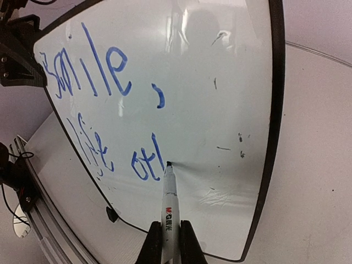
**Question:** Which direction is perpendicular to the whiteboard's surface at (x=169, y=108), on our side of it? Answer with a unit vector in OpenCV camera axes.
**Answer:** [-0.42, 0.55, -0.72]

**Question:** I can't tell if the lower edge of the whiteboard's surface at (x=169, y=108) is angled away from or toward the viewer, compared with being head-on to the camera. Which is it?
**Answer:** Away

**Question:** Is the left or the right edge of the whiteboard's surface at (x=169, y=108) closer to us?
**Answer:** Right

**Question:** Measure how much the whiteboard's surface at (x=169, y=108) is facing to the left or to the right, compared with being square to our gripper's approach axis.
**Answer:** Left by 27°

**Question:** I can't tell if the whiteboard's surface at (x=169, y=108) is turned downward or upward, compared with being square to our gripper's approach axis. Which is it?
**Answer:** Down

